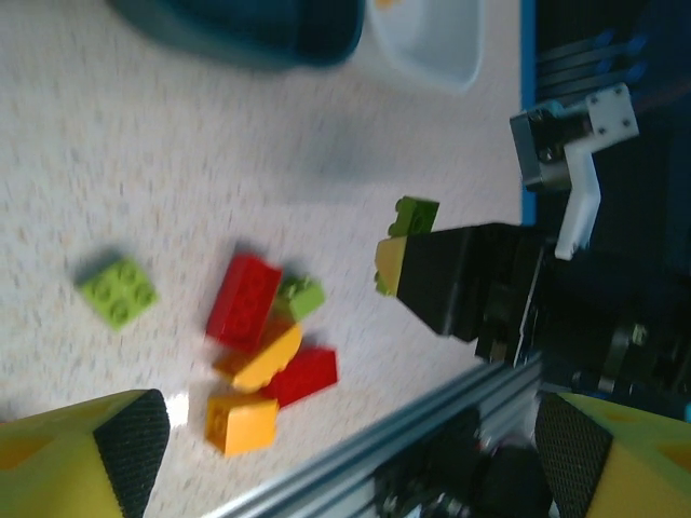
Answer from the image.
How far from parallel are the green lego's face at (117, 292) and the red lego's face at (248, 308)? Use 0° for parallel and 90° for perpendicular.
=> 4°
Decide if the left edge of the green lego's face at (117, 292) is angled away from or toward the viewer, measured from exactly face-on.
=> Toward the viewer
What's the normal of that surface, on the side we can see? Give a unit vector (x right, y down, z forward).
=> x=0.68, y=0.01, z=-0.74
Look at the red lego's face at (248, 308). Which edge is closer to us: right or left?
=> The left edge
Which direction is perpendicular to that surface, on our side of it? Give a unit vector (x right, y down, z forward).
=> x=0.62, y=0.01, z=-0.79
